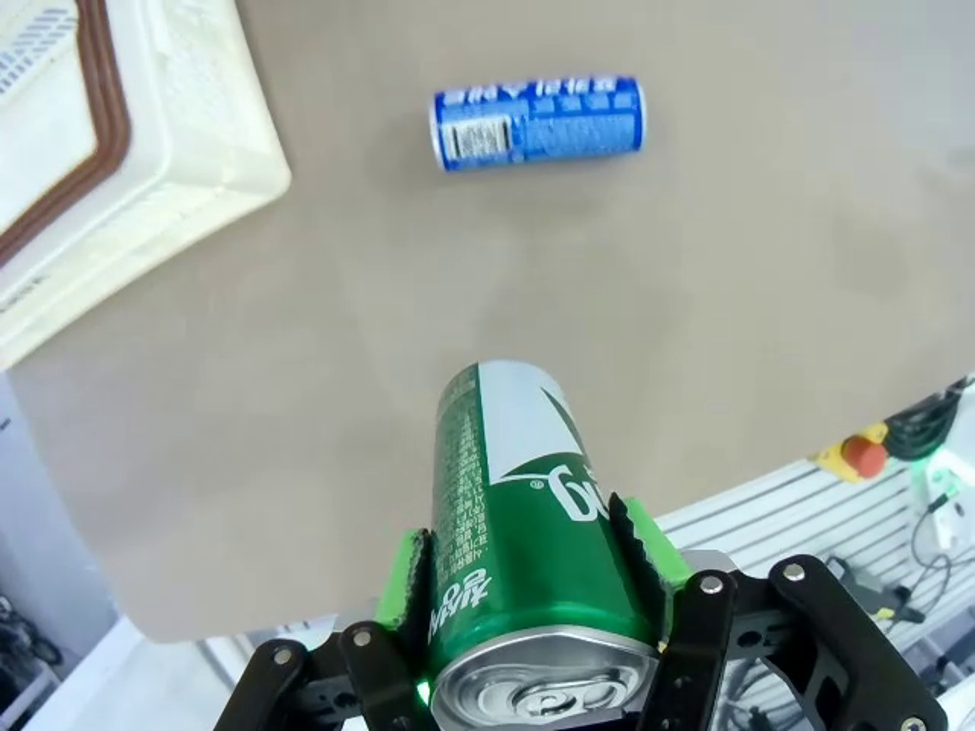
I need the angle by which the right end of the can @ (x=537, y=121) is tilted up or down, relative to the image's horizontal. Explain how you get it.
Ends: right (x=644, y=116); left (x=431, y=132)
Result: 4° up.

